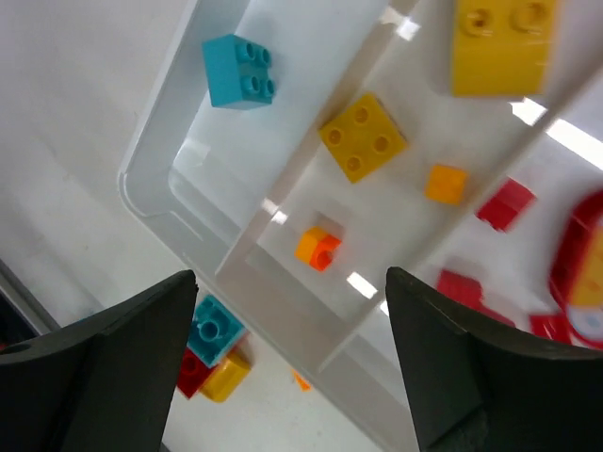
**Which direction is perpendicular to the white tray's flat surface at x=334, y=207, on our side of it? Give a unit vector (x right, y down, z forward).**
(-0.42, 0.24, -0.88)

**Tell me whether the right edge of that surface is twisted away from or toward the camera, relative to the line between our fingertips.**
Toward the camera.

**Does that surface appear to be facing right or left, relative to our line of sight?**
Left.

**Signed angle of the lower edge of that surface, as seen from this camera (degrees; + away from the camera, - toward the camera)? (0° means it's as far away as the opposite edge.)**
12

